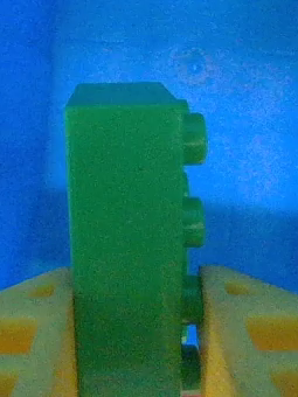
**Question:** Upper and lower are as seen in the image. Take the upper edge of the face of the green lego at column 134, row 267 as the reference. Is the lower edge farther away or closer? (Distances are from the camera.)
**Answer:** farther away

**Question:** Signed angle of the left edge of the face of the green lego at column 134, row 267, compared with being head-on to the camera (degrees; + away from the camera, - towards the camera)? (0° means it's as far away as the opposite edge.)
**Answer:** -3

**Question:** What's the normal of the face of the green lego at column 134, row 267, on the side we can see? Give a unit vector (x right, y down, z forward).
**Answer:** (0.08, 0.30, -0.95)

